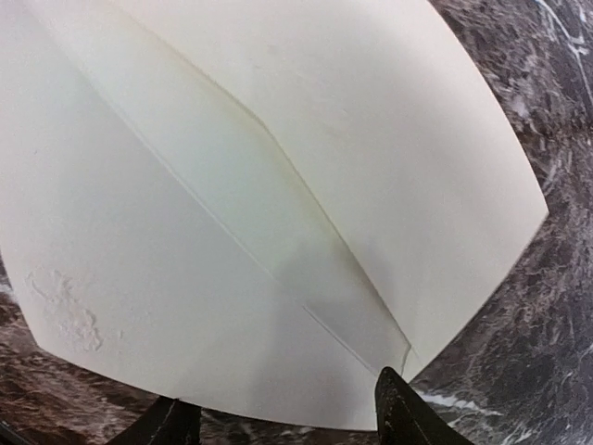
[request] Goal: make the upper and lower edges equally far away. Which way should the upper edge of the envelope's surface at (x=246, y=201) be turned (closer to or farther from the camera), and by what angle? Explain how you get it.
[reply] Normal (right, down, forward): [0.23, 0.10, -0.97]
Result: Turn it farther from the camera by 2°.
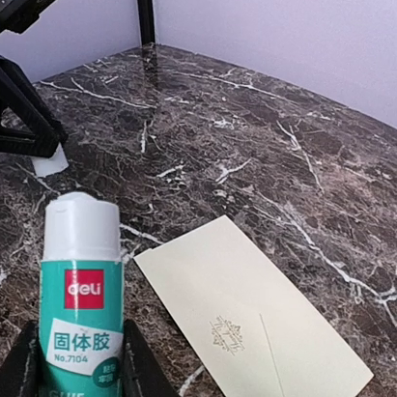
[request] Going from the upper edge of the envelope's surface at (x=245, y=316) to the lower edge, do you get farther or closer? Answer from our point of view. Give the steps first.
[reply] Normal (right, down, forward): [0.09, -0.74, -0.67]
Result: Closer.
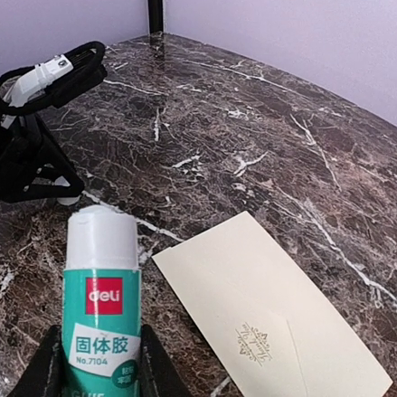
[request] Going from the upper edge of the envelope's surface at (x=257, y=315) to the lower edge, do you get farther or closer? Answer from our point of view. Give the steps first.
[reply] Normal (right, down, forward): [0.12, -0.70, -0.71]
Result: Closer.
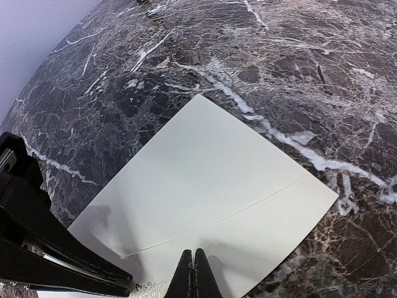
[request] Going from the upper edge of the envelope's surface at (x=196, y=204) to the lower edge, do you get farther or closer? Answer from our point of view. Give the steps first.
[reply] Normal (right, down, forward): [-0.37, -0.44, -0.82]
Result: Closer.
